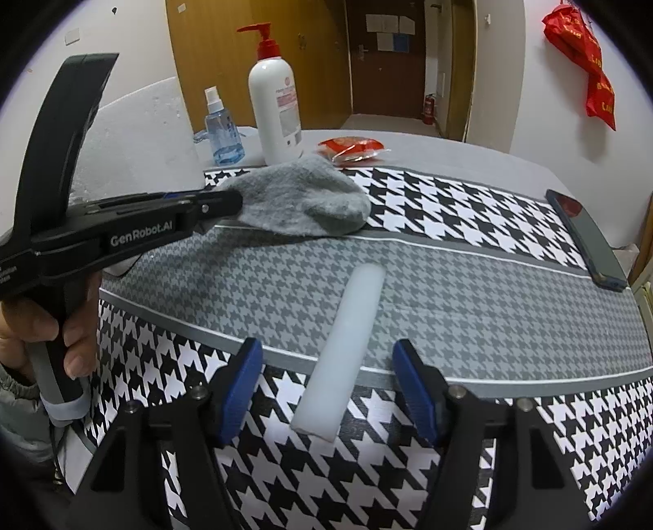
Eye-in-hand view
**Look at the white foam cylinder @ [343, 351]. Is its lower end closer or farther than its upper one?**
Closer.

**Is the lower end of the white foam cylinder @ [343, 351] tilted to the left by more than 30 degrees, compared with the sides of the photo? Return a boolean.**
False

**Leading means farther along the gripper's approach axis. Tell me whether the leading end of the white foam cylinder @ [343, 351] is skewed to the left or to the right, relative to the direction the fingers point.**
Right.

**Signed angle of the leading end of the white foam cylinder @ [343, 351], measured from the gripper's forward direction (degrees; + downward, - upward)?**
-39

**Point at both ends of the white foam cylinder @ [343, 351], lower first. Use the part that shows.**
[311, 437] and [372, 263]

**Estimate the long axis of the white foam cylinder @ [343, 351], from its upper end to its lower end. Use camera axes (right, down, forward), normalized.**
[-0.34, 0.73, -0.60]

